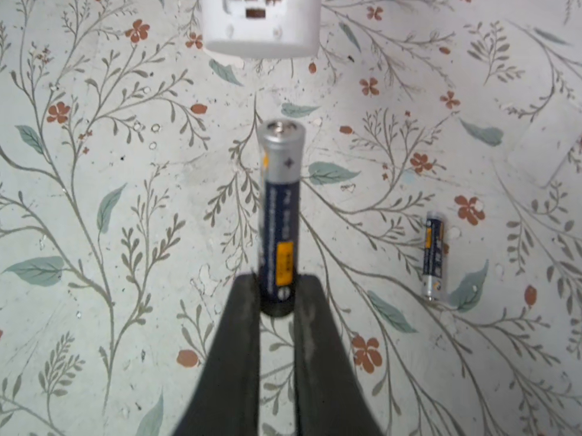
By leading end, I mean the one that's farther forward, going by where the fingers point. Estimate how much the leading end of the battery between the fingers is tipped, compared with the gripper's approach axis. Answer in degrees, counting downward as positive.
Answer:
-73
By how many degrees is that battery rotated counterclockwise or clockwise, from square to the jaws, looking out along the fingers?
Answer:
clockwise by 3°
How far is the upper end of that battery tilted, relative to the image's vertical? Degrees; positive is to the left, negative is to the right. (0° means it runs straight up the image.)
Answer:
-3
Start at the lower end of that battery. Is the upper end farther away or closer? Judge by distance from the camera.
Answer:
closer
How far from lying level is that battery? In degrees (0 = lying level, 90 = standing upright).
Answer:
40°
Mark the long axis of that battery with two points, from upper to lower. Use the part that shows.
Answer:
(x=285, y=119) and (x=273, y=316)
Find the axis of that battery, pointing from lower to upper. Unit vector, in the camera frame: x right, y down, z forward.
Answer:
(0.07, -0.88, -0.47)
